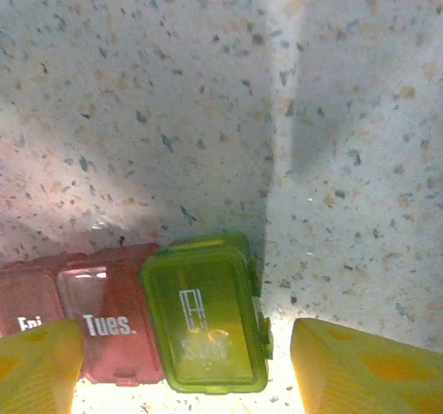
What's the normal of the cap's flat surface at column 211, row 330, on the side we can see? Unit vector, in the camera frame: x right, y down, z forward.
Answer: x=-0.14, y=0.21, z=-0.97
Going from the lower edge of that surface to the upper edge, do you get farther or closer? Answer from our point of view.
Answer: closer
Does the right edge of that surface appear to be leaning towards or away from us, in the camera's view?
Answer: towards
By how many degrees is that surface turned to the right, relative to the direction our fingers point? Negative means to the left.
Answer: -15
